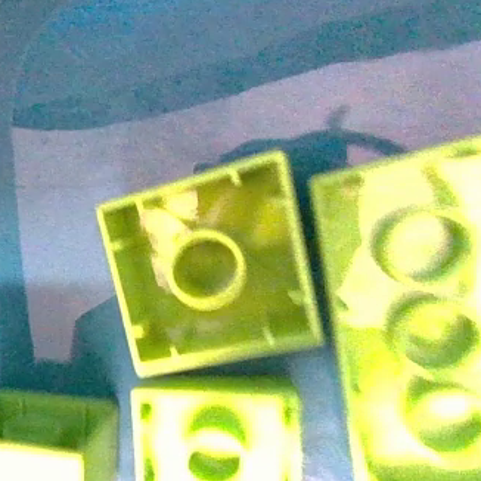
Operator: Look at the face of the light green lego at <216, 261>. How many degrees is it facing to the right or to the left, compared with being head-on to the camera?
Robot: Left by 6°
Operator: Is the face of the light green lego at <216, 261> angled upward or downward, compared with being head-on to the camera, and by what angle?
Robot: Down by 4°
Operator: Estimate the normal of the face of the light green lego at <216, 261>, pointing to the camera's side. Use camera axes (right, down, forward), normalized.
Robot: x=-0.06, y=0.03, z=-1.00
